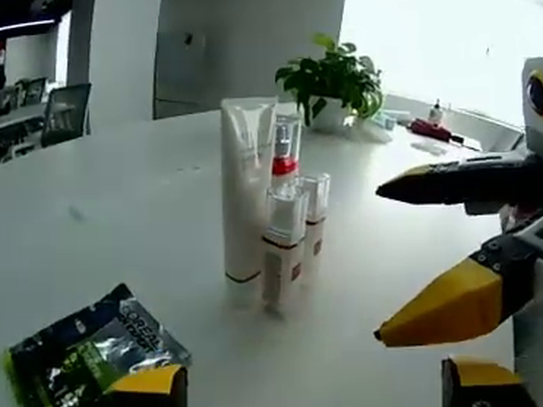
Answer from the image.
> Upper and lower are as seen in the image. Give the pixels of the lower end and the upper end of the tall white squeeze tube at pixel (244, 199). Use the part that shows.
(244, 303) and (251, 96)
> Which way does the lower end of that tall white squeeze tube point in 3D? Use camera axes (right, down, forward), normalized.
[-0.06, 0.93, 0.37]
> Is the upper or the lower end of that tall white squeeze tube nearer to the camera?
The upper end
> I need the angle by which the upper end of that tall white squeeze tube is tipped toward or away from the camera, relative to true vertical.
3 degrees away from the camera
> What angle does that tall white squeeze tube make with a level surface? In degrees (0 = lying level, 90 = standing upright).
87 degrees
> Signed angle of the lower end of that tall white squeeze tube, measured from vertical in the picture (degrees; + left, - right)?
2
